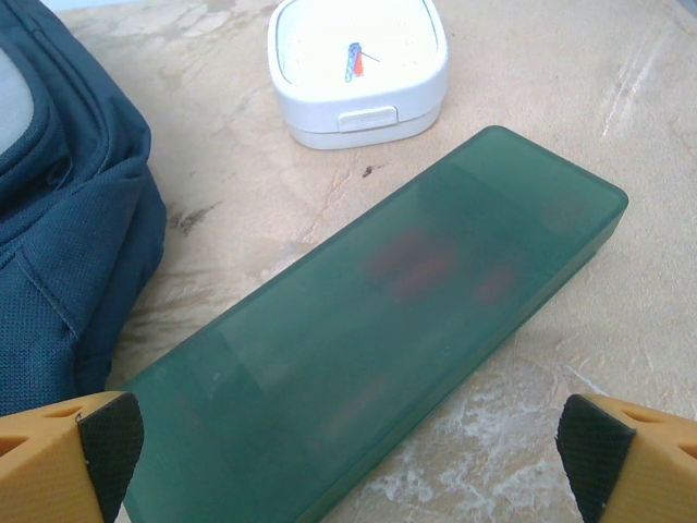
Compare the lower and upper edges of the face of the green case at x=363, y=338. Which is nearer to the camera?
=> the lower edge
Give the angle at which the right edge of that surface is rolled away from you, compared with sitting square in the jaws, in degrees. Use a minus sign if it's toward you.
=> -5
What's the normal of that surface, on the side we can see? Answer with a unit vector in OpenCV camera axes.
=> (-0.09, -0.58, -0.81)
